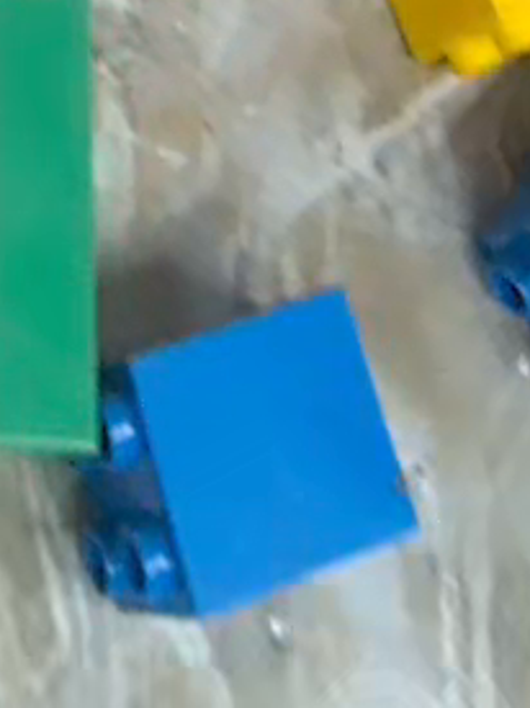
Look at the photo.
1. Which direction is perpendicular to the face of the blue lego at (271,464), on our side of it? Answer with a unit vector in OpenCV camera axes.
(0.41, -0.09, -0.91)
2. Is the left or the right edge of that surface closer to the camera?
Left
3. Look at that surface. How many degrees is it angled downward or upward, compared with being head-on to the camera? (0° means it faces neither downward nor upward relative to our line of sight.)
3 degrees up
